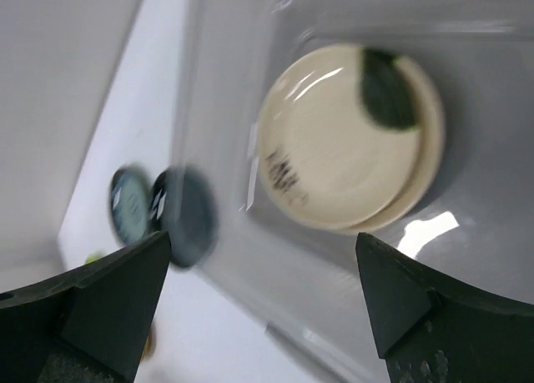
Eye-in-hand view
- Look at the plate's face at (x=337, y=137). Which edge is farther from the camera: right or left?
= The left edge.
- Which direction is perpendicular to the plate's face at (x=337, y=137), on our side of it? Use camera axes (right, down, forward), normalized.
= (-0.68, 0.06, -0.73)
